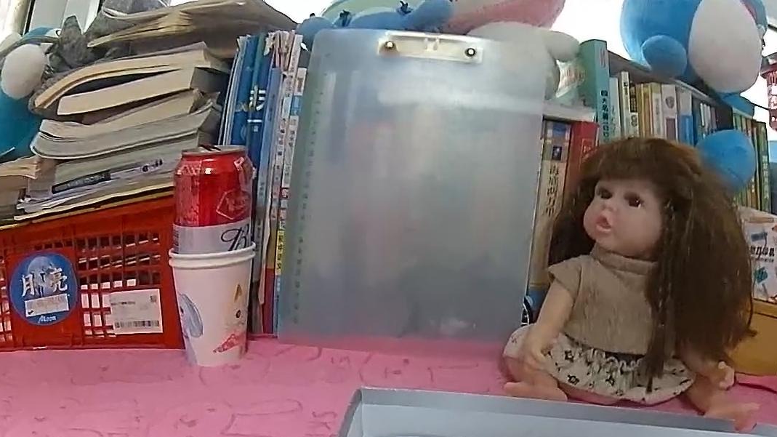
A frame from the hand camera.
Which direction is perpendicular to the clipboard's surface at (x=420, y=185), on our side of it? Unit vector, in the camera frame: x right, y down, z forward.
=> [-0.07, -0.08, -0.99]
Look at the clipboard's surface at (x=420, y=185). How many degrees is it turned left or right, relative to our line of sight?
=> left by 1 degree
